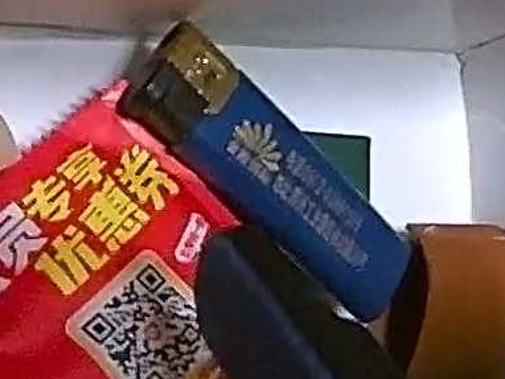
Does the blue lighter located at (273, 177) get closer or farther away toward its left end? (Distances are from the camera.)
closer

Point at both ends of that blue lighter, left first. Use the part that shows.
(142, 58) and (399, 298)

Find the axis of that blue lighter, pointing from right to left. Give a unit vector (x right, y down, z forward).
(-0.67, -0.59, -0.45)

